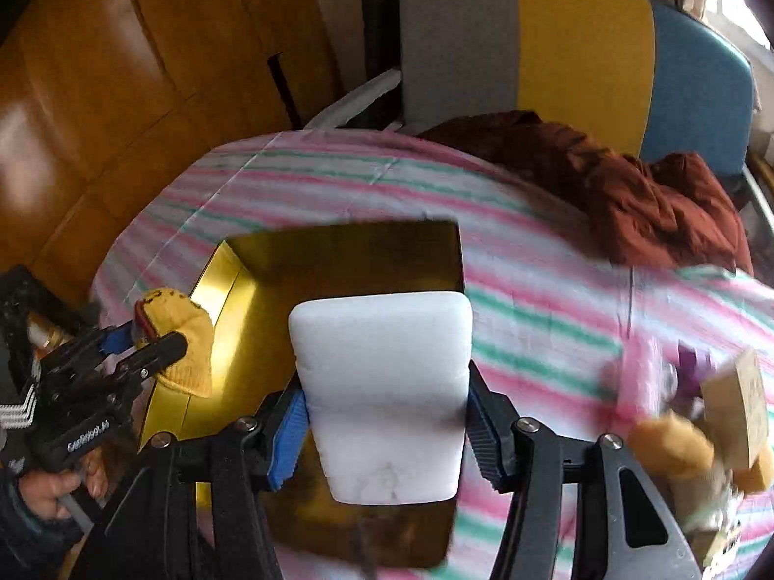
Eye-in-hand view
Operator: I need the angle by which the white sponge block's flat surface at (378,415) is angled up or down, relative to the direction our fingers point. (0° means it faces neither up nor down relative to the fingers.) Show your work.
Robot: Normal (right, down, forward): (0.01, 0.28, -0.96)
Fingers: (-0.01, -0.27, 0.96)
Result: down by 1°
